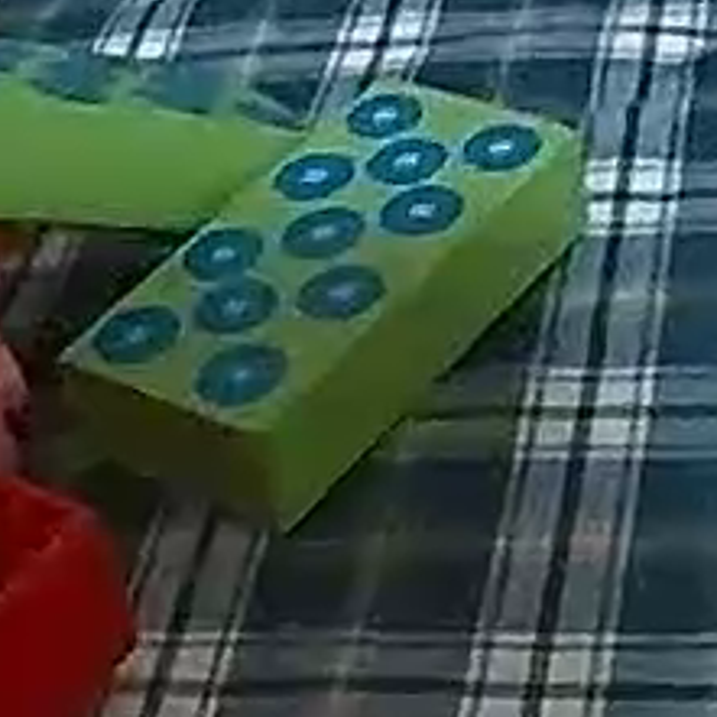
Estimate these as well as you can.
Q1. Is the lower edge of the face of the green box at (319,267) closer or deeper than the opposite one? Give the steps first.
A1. Normal (right, down, forward): x=-0.18, y=-0.75, z=-0.64
Result: closer

